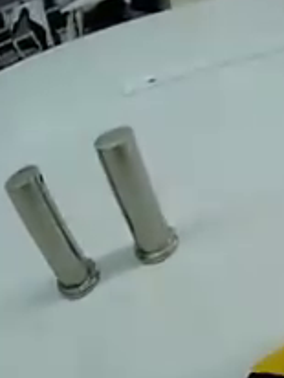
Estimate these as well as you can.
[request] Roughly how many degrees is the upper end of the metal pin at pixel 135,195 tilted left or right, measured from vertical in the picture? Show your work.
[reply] Ends: upper 111,130; lower 163,259
Result: 22 deg left
